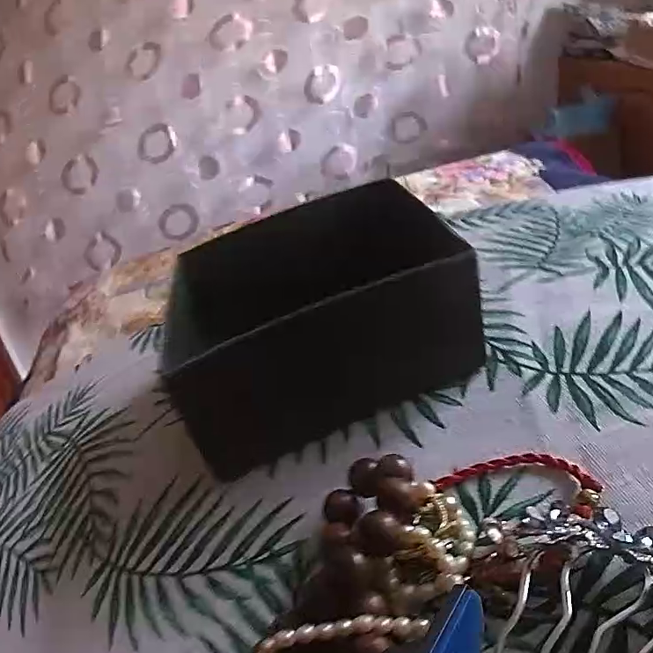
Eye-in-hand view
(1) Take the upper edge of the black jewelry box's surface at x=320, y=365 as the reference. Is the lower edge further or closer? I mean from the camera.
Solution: Further.
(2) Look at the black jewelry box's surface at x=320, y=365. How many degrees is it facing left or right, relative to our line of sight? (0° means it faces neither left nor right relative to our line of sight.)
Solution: Right by 14 degrees.
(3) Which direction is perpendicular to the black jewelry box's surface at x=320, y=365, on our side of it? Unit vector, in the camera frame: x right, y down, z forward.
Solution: x=0.21, y=0.46, z=-0.86
